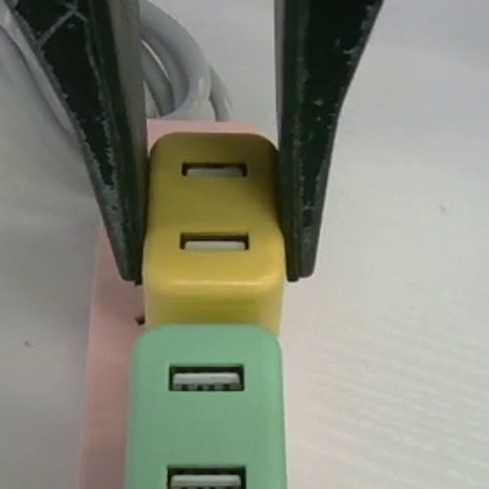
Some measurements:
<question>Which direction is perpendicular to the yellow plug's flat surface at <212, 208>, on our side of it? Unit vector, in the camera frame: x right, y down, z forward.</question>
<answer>[0.04, -0.62, -0.79]</answer>
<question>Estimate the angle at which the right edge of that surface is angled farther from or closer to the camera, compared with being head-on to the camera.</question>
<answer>0°</answer>
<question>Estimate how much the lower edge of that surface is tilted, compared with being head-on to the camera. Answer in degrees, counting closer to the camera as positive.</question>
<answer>41</answer>
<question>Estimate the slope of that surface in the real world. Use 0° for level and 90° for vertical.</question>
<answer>3°</answer>
